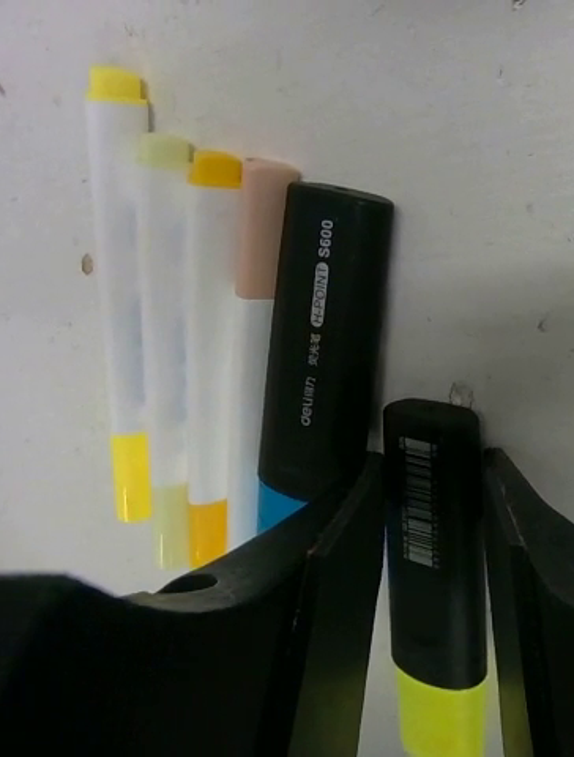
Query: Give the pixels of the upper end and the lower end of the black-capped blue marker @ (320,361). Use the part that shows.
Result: (350,189) and (290,534)
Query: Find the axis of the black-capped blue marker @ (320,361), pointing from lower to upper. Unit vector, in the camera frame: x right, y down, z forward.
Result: x=0.14, y=-0.92, z=-0.37
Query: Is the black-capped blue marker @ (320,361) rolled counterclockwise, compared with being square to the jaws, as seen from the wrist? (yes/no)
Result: no
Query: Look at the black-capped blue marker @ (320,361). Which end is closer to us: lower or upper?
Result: upper
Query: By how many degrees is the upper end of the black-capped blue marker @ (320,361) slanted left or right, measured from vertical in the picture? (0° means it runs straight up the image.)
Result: 10° right
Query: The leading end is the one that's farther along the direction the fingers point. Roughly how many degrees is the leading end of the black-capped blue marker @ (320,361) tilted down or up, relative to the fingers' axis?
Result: 60° up
